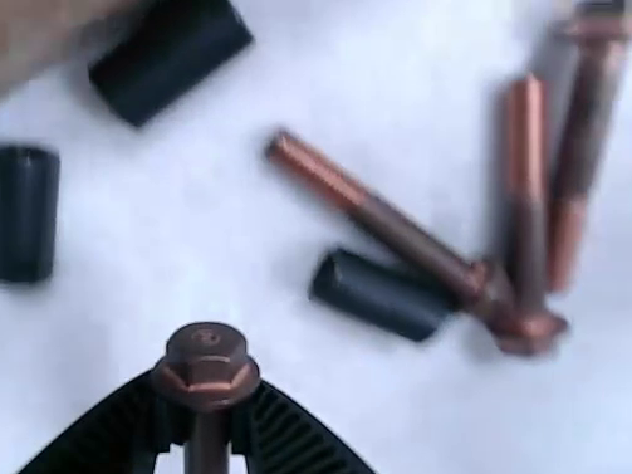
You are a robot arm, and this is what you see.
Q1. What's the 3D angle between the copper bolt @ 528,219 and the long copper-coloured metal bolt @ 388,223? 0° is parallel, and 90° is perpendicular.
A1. 45 degrees.

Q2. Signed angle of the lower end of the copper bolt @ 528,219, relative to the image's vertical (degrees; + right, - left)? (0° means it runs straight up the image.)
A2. 3

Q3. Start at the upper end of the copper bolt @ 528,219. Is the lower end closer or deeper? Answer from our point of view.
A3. Deeper.

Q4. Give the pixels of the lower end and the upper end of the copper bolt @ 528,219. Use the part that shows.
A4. 534,355 and 521,76

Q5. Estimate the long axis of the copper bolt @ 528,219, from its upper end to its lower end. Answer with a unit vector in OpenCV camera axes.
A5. x=0.15, y=0.97, z=0.18

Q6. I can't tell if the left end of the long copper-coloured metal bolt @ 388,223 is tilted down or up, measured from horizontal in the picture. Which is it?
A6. Up.

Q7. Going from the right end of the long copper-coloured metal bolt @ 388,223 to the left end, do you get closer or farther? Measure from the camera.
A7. Closer.

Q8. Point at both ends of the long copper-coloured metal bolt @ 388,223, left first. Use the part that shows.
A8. 273,138 and 511,314

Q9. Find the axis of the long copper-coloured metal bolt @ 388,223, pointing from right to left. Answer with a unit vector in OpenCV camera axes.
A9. x=-0.79, y=-0.57, z=-0.24

